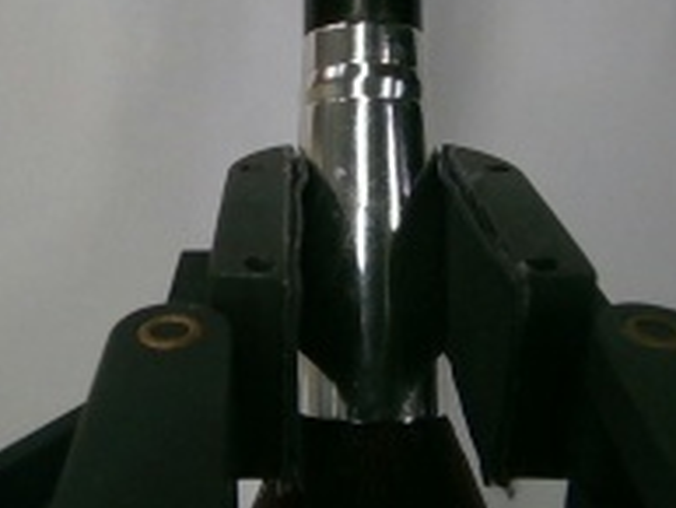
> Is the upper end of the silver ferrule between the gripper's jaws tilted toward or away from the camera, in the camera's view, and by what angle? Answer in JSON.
{"direction": "none", "degrees": 0}
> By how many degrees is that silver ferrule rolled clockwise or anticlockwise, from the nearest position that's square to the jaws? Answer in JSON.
{"direction": "clockwise", "degrees": 2}
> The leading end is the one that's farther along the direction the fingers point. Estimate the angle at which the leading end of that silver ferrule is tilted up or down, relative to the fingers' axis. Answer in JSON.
{"direction": "up", "degrees": 68}
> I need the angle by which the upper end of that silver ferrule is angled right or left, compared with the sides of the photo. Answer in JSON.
{"direction": "right", "degrees": 1}
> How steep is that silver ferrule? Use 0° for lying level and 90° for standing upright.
4°.
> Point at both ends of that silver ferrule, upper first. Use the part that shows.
(366, 22) and (357, 419)
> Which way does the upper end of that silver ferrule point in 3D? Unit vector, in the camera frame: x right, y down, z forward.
x=0.03, y=-1.00, z=-0.04
